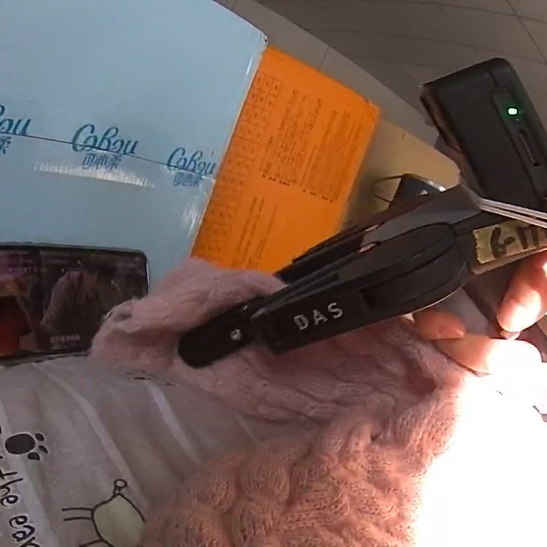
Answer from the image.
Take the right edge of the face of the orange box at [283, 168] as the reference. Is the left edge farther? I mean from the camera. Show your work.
Normal (right, down, forward): [0.54, 0.28, -0.79]
Result: nope
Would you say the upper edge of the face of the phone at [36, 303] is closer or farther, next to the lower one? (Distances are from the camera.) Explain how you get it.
Normal (right, down, forward): [0.83, -0.14, -0.53]
Result: farther
